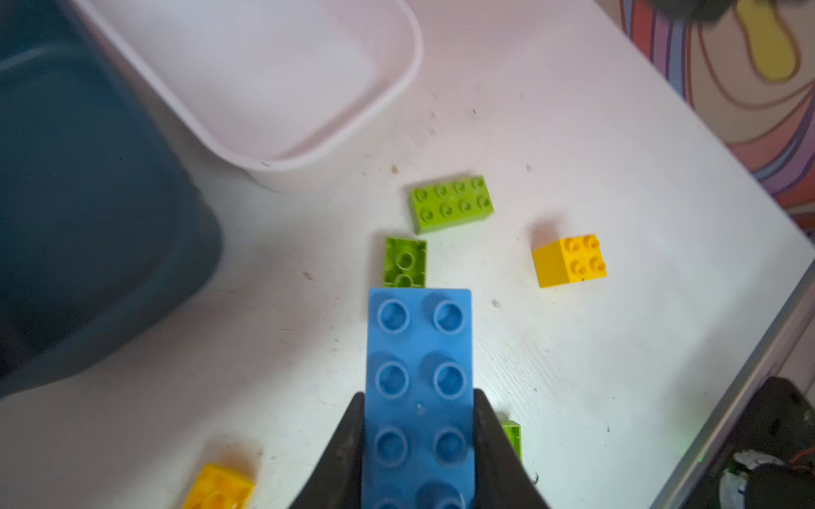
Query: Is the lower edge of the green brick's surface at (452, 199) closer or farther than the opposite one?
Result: Closer.
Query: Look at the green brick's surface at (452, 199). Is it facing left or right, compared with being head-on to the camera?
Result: Right.
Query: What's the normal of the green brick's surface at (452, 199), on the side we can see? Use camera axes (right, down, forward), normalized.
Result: x=0.12, y=-0.21, z=-0.97
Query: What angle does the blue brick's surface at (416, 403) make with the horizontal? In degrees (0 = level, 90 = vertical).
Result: 9 degrees.
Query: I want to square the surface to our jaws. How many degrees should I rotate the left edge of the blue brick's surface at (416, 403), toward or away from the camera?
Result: 0 degrees.
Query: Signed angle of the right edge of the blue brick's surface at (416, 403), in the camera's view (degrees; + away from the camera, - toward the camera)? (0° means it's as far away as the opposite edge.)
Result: 2
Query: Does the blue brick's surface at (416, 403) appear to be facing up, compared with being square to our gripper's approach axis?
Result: Yes.
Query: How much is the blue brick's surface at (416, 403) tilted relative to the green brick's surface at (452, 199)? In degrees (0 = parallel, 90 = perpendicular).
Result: 8 degrees.
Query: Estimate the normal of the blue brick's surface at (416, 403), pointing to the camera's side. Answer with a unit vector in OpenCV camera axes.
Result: x=0.00, y=-0.15, z=-0.99
